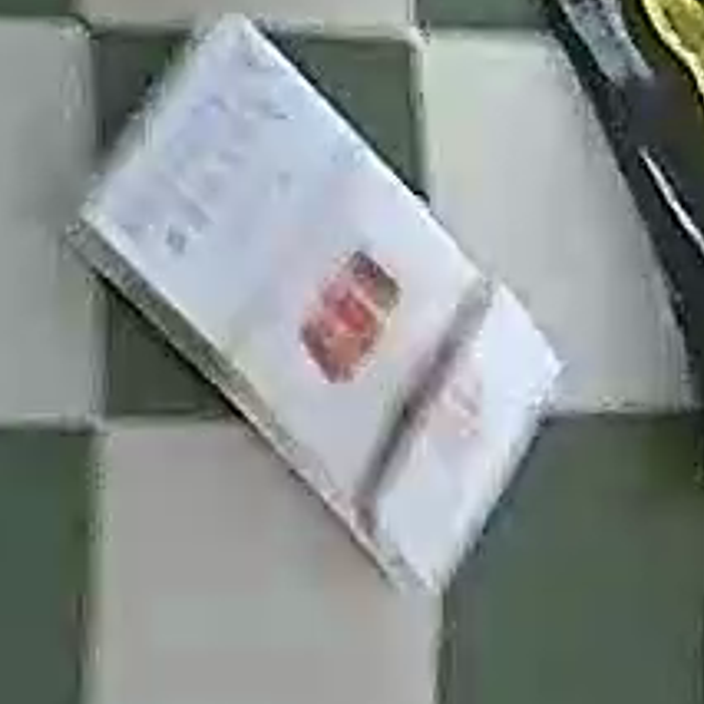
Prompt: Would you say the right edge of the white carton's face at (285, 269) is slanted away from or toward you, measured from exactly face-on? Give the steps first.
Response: Normal (right, down, forward): (0.53, -0.14, -0.84)
Result: Away from me

